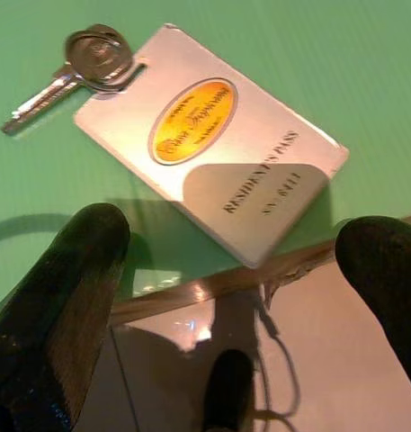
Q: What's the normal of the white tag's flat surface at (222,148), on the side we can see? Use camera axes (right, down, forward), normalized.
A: x=-0.09, y=-0.31, z=-0.95
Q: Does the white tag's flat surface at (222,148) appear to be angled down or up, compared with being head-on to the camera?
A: Up.
